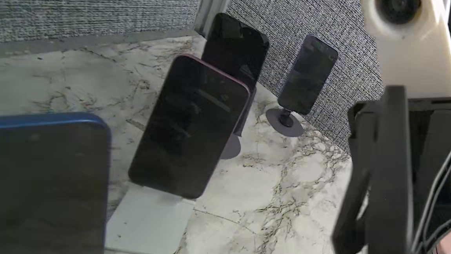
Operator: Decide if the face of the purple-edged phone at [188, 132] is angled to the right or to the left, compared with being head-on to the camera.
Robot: To the left
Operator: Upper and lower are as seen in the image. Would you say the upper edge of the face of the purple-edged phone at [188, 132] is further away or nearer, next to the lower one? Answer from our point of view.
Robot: Nearer
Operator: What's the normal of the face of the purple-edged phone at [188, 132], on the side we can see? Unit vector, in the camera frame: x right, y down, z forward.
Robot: (-0.13, 0.36, -0.92)
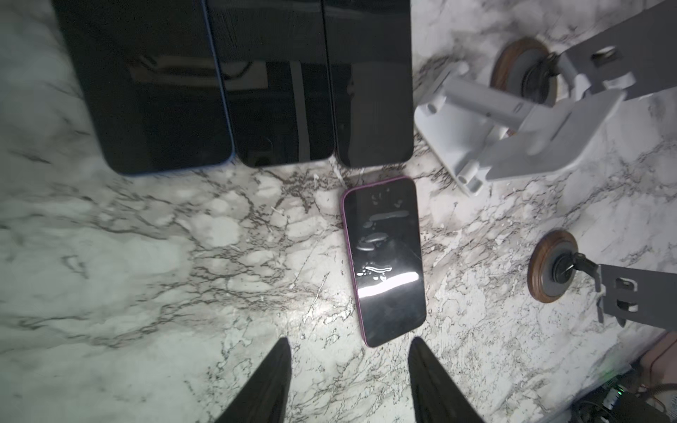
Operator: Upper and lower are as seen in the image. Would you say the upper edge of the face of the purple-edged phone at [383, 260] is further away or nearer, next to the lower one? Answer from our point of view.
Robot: Nearer
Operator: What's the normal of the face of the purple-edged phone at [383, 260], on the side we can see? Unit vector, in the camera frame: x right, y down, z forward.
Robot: (0.31, 0.17, -0.94)
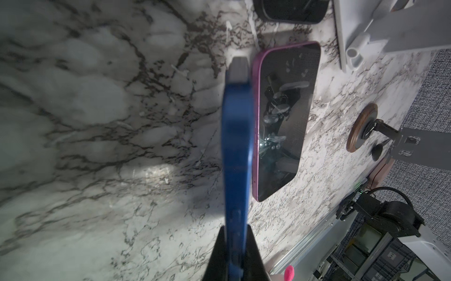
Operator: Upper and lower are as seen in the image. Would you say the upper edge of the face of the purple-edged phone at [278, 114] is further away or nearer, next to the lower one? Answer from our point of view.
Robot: Nearer
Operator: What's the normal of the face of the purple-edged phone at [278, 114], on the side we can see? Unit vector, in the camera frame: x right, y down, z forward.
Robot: (0.53, 0.41, -0.74)
